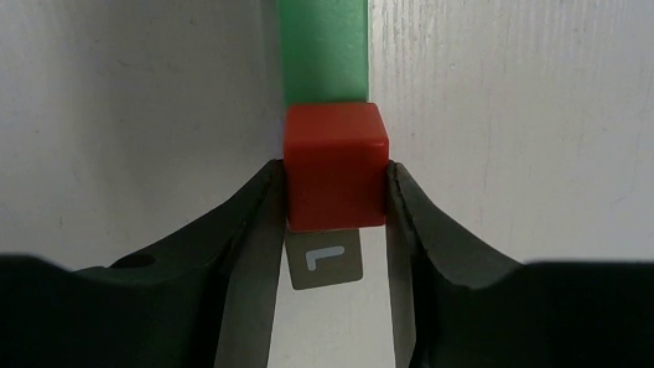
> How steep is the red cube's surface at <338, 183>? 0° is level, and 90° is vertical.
4°.
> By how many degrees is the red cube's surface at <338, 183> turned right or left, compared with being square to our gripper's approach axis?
Right by 7°.
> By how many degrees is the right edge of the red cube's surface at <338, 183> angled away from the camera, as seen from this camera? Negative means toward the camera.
4
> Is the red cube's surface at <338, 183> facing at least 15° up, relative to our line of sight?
No.
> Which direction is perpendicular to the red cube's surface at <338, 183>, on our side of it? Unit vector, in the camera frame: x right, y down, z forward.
[0.05, 0.46, -0.89]
